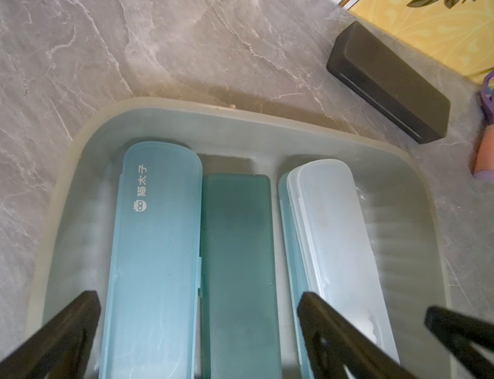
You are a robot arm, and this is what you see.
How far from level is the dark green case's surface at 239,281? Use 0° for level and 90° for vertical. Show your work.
Normal (right, down, forward): x=0.43, y=-0.13, z=-0.89
Up: x=0.48, y=-0.13, z=-0.87
Result: 3 degrees
